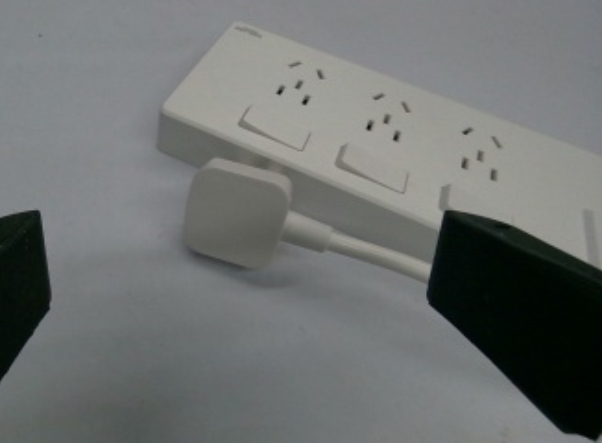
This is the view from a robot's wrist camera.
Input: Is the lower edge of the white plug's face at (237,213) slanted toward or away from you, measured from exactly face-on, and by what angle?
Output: away from me by 23 degrees
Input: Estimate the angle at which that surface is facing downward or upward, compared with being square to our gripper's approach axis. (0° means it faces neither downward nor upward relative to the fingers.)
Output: downward by 7 degrees
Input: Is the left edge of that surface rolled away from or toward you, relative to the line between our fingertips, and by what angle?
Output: away from me by 14 degrees
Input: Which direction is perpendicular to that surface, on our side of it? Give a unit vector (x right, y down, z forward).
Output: [-0.05, 0.40, -0.92]
